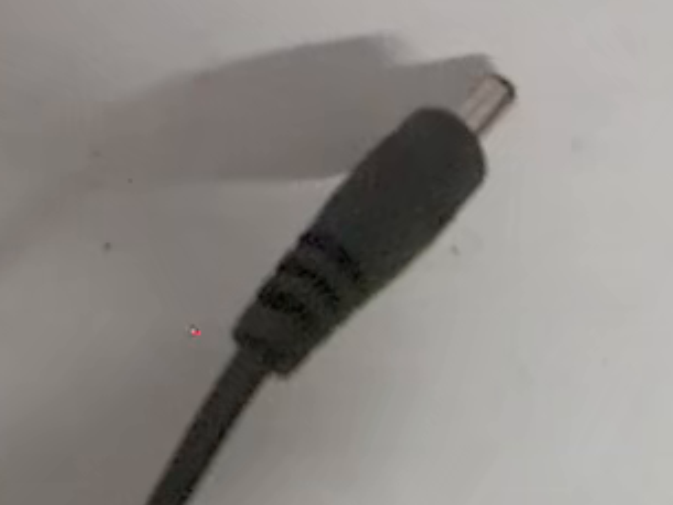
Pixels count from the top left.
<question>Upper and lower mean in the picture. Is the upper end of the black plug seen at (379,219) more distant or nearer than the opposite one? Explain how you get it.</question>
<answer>Ends: upper (504,79); lower (253,361)
Axis, lower to upper (right, down, forward): (0.59, -0.61, 0.53)
Result: More distant.</answer>
